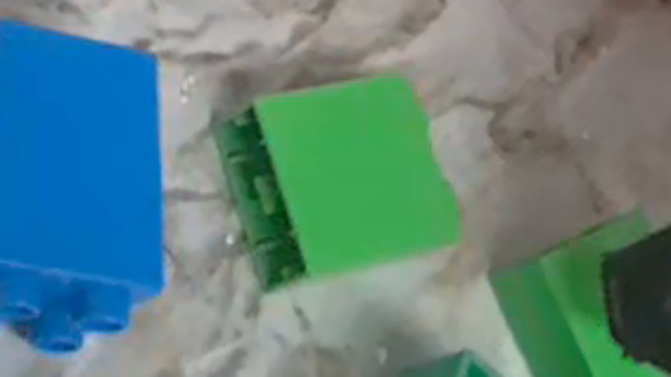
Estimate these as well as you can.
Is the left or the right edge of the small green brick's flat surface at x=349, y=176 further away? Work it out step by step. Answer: Normal (right, down, forward): (0.58, -0.27, -0.77)
Result: the right edge
